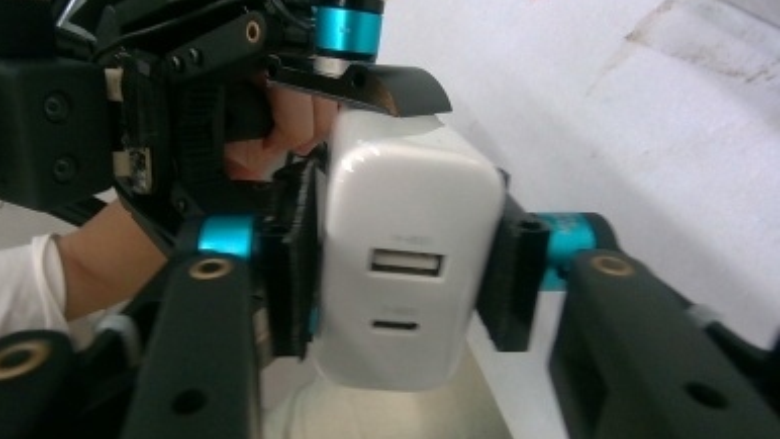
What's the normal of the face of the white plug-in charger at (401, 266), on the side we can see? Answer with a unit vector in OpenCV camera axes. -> (0.08, 0.39, -0.92)
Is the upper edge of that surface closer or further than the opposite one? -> closer
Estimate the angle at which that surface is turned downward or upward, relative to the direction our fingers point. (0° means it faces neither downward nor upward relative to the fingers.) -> downward by 6 deg
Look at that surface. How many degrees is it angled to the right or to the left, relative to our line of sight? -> to the right by 6 deg
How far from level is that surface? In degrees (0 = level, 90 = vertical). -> 73 deg
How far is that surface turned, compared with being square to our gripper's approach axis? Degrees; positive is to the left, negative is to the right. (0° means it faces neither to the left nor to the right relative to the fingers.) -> 0
